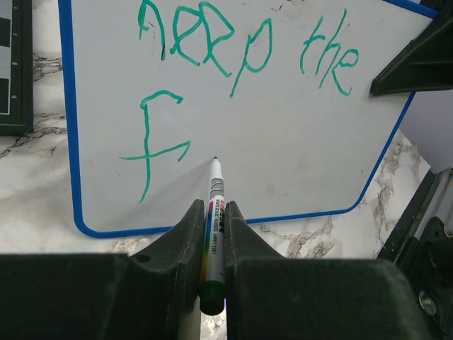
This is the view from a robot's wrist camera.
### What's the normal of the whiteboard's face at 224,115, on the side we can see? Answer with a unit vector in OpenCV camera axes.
[0.36, 0.50, -0.79]

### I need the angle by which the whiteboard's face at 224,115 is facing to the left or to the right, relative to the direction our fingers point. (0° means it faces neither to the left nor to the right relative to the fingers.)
to the right by 22 deg

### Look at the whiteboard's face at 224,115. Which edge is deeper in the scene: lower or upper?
the lower edge

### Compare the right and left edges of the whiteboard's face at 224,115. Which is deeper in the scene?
the right edge

